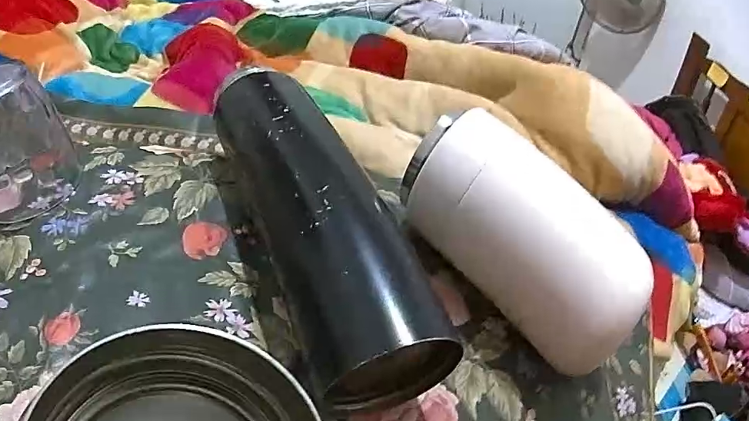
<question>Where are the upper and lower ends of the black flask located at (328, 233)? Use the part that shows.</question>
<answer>(234, 74) and (404, 402)</answer>
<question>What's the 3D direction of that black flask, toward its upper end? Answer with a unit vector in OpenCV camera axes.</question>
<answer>x=-0.42, y=-0.68, z=0.60</answer>
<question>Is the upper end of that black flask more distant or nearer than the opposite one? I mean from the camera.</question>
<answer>More distant.</answer>
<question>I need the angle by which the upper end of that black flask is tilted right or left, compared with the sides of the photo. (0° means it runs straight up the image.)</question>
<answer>Left by 27°.</answer>
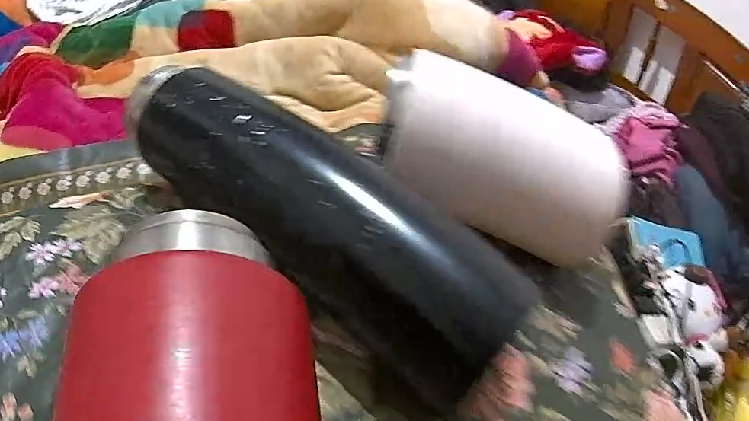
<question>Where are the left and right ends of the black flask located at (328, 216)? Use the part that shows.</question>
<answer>(143, 90) and (496, 363)</answer>
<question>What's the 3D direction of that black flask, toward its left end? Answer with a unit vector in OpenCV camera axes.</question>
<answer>x=-0.77, y=-0.56, z=0.31</answer>
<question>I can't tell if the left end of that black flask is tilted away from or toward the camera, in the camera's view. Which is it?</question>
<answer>Away.</answer>
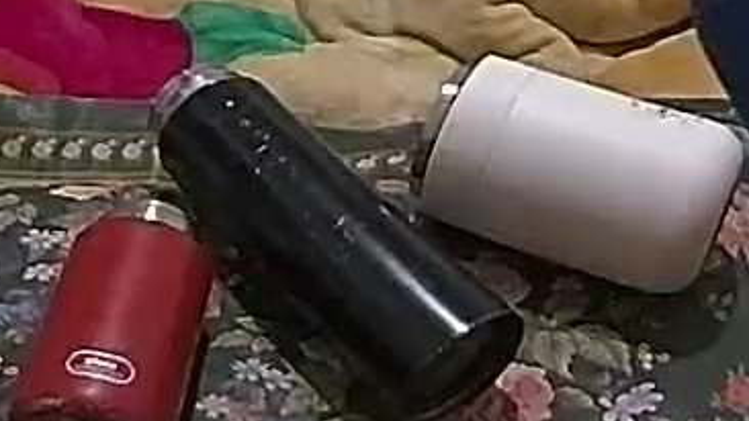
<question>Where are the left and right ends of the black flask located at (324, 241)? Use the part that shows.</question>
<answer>(163, 89) and (490, 385)</answer>
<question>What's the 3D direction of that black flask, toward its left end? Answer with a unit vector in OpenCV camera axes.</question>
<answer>x=-0.63, y=-0.56, z=0.54</answer>
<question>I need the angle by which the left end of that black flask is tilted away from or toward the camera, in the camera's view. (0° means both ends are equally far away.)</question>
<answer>Away by 35°.</answer>
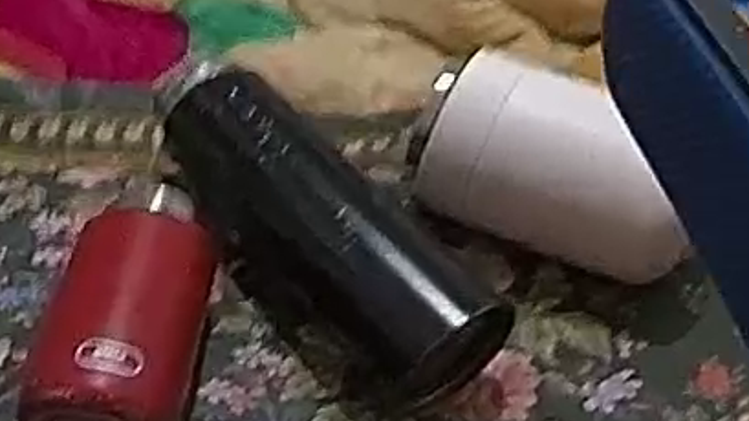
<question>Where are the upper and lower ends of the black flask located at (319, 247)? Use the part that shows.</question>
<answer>(186, 89) and (455, 399)</answer>
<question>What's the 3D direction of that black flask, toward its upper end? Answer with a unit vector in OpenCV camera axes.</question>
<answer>x=-0.60, y=-0.66, z=0.45</answer>
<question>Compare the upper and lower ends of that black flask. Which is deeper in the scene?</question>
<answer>Upper.</answer>
